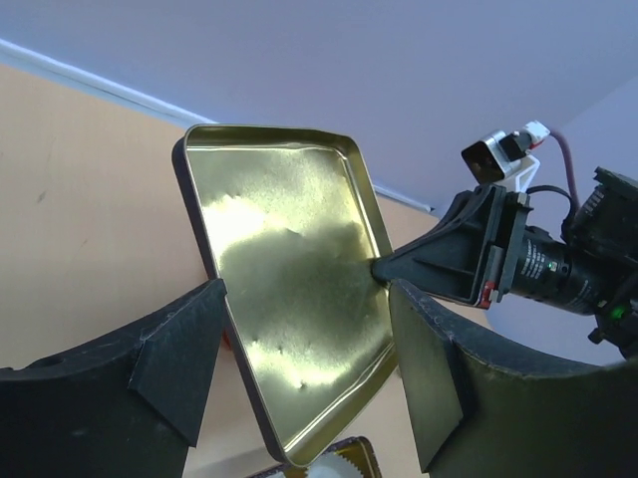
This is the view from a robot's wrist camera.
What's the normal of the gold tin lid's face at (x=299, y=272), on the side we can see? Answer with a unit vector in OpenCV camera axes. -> (0.78, -0.28, -0.55)
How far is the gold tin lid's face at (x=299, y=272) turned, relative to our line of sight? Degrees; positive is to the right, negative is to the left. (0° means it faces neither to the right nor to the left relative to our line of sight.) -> 51
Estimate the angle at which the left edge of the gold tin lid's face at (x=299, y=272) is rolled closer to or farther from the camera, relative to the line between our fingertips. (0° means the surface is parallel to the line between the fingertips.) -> 52 degrees closer
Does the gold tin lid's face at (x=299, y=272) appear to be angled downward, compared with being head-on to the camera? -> No
